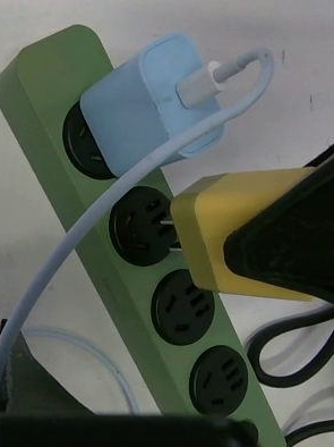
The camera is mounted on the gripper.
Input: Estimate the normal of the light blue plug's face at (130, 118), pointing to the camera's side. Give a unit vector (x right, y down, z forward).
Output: x=-0.62, y=0.31, z=-0.72
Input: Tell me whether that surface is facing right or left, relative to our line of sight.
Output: left
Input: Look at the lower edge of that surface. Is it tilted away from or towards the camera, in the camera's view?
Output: away
